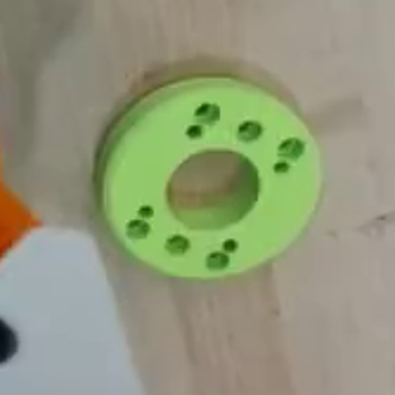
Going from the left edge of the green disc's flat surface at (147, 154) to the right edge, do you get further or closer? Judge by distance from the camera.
further
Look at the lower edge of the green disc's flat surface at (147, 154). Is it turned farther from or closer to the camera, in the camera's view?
farther
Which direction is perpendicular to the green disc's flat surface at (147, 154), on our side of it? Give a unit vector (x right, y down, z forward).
(0.27, 0.44, -0.85)
